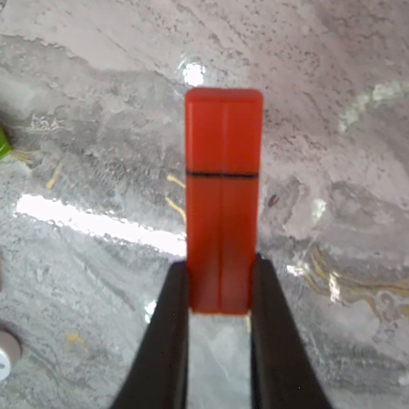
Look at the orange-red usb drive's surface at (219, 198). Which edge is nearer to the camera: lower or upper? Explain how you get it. Normal (right, down, forward): (-0.04, 0.52, -0.85)
Result: The upper edge.
